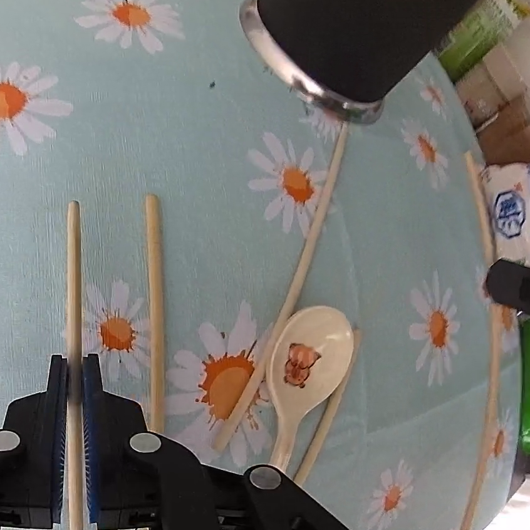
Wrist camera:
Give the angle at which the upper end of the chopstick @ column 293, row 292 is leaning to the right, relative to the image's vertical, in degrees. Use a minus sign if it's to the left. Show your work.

Ends: upper column 343, row 122; lower column 216, row 451
Result: 21

